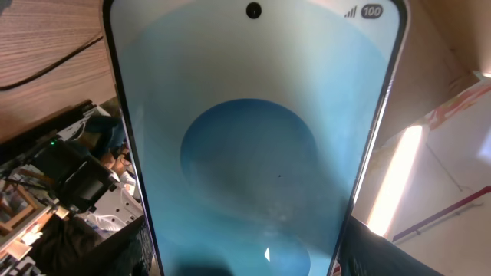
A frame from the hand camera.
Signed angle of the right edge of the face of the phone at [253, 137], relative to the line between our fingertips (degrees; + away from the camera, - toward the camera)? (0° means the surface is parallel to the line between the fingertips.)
-1

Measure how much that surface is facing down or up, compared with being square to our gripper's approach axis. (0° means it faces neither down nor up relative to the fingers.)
1 degree down.

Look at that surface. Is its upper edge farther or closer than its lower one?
Closer.

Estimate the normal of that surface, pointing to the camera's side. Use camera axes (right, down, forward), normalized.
(-0.01, 0.45, -0.89)

